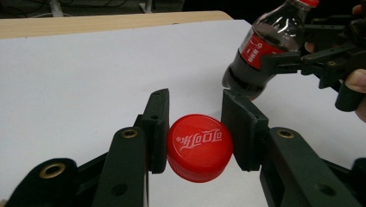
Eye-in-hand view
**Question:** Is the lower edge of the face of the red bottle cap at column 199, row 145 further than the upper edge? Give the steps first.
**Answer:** Normal (right, down, forward): x=0.06, y=-0.59, z=-0.80
Result: no

